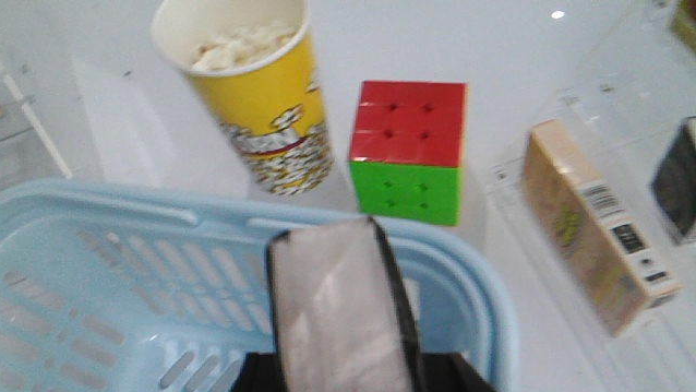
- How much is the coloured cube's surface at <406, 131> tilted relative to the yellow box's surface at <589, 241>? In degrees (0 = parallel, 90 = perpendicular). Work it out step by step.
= Normal (right, down, forward): x=-0.12, y=-0.57, z=-0.82
Other normal: x=-0.93, y=0.35, z=-0.08
Result: 89°.
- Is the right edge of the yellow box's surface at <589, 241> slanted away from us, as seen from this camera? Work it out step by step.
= Normal (right, down, forward): x=-0.93, y=0.35, z=-0.08
Result: No.
